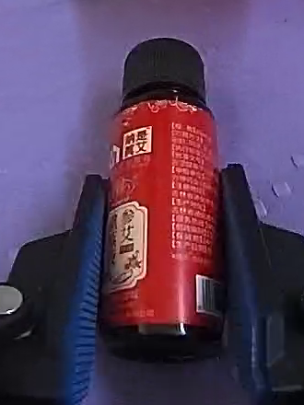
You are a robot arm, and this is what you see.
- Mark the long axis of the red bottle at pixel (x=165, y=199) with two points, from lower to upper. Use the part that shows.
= (x=163, y=359) and (x=167, y=38)
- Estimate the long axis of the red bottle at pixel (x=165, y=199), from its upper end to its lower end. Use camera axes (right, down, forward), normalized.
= (-0.02, 0.88, -0.47)
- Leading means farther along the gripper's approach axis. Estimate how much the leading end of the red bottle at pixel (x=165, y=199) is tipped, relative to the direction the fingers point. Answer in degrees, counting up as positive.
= 31
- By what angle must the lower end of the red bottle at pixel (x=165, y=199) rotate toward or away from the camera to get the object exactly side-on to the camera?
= turn it away from the camera by 31 degrees
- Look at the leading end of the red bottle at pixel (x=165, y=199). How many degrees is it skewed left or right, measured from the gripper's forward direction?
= right by 1 degree
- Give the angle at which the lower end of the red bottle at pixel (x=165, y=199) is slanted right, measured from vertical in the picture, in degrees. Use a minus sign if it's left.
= -1
